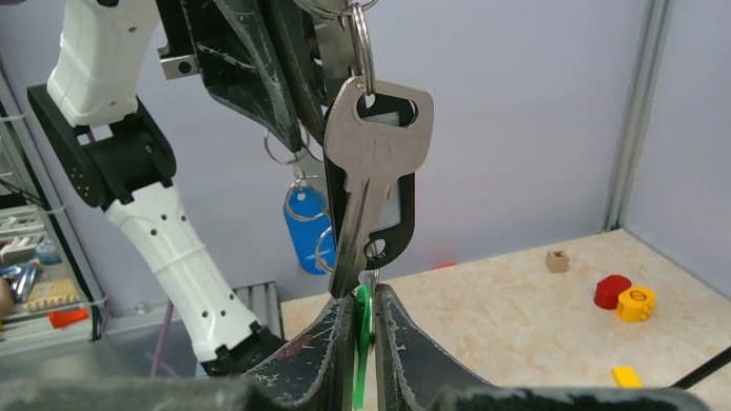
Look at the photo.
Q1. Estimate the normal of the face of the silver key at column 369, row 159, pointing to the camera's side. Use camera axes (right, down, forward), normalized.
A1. (0.19, 0.43, -0.88)

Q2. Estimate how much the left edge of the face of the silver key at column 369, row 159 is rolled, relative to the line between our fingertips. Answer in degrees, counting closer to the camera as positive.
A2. 12

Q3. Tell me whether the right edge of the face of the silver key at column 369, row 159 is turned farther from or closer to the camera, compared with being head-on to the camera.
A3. farther

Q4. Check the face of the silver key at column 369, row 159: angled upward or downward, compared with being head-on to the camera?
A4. down

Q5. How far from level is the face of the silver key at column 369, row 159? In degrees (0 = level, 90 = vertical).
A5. 89°

